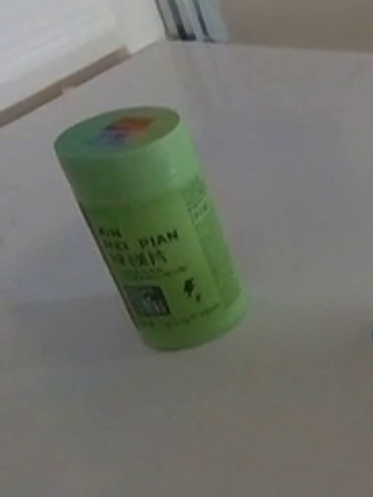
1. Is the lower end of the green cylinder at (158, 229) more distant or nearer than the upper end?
More distant
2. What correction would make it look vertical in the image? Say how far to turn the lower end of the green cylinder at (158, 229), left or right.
Turn it 23° left
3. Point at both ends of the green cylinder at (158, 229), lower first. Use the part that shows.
(206, 340) and (108, 112)
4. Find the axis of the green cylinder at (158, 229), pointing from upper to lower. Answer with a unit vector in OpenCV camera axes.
[0.31, 0.82, 0.48]
